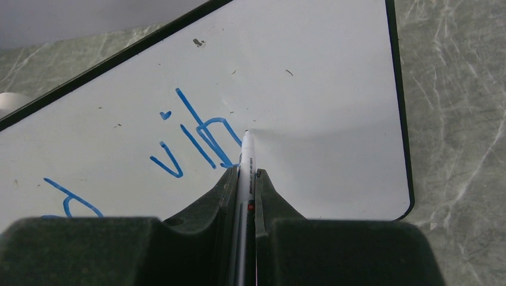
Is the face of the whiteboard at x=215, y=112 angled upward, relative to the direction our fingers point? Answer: Yes
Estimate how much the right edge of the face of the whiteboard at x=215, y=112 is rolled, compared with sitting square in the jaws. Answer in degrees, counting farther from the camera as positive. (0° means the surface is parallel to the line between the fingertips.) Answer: 14
